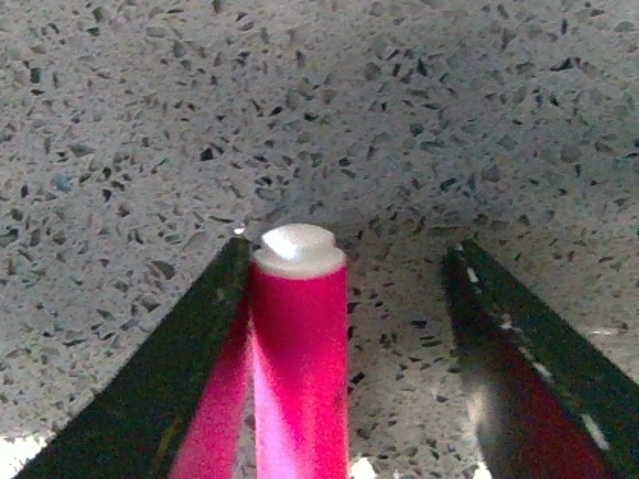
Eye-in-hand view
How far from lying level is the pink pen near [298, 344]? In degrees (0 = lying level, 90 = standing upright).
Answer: 3°.
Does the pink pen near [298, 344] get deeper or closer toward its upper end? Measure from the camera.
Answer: Closer.
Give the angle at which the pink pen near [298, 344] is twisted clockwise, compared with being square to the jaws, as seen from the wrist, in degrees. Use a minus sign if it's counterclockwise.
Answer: 0
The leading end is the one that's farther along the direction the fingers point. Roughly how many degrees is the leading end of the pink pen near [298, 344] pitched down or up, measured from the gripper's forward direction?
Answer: 68° up.
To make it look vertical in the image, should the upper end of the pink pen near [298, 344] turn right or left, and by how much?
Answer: Turn it 1° left.
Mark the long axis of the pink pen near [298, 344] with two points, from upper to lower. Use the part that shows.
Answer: [300, 225] and [295, 478]
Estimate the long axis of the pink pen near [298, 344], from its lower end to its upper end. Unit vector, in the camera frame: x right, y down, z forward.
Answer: [0.03, -0.95, -0.32]
